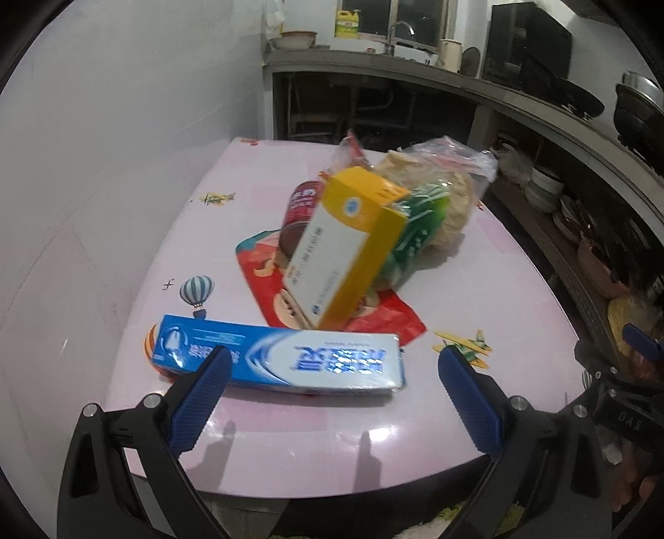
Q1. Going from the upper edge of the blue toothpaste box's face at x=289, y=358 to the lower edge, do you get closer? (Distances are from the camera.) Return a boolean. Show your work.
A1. Normal (right, down, forward): [0.09, -0.60, -0.80]
Result: true

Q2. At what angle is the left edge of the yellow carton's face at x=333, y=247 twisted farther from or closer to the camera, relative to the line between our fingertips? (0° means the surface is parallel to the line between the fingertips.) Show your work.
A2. Normal (right, down, forward): [-0.71, -0.08, -0.70]
Line between the fingertips: [1.00, 0.01, 0.01]
Result: 46 degrees farther

